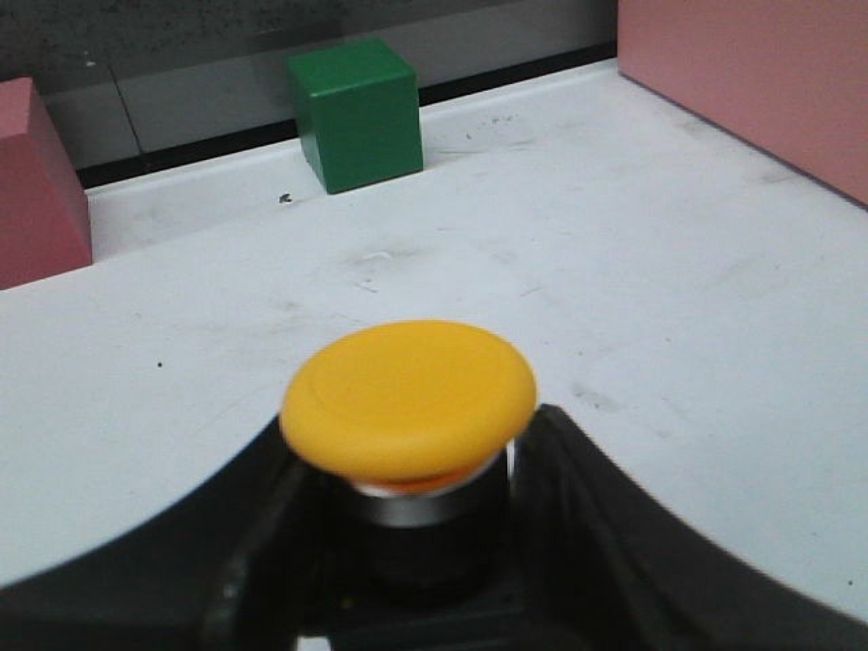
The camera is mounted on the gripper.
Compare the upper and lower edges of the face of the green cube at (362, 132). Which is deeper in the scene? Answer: lower
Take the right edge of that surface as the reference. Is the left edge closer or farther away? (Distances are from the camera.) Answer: closer
